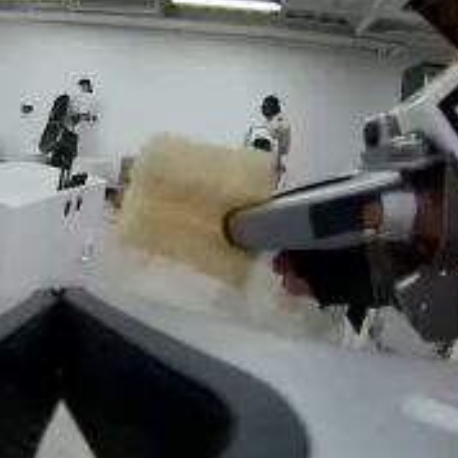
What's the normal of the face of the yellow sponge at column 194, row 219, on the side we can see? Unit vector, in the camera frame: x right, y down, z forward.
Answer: x=0.13, y=0.03, z=-0.99
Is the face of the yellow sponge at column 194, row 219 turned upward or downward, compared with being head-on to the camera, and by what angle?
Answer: 0°
